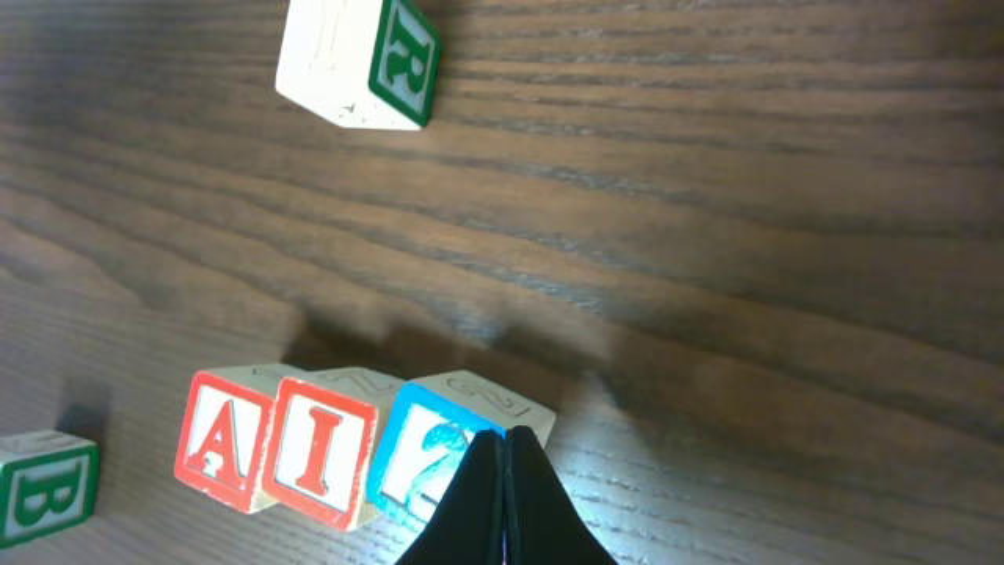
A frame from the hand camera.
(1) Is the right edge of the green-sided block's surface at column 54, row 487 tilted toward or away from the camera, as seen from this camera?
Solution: Away from the camera
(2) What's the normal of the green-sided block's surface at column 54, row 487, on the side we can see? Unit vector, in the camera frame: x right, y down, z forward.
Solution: [0.92, 0.05, -0.38]
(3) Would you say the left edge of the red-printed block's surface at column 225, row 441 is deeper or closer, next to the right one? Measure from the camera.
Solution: Deeper
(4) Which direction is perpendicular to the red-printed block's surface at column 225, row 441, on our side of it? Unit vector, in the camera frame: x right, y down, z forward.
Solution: [-0.36, -0.08, -0.93]
